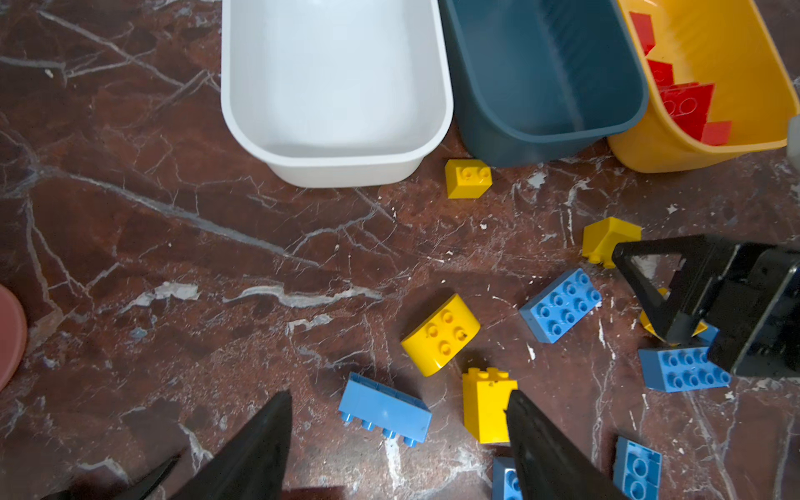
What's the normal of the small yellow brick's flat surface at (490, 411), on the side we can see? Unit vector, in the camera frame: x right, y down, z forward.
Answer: [0.13, -0.22, -0.97]
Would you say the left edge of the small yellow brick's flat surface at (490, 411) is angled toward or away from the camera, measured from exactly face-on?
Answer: toward
